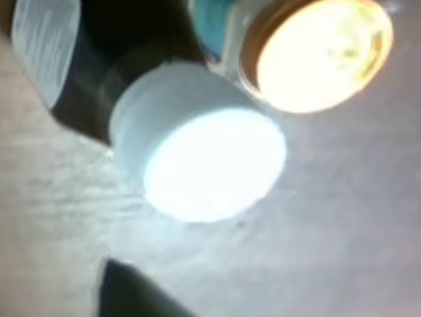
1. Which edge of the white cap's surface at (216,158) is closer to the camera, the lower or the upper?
the upper edge
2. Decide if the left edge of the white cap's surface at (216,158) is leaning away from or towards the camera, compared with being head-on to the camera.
towards the camera
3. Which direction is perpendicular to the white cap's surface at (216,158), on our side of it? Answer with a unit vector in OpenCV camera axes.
x=0.44, y=0.54, z=-0.72
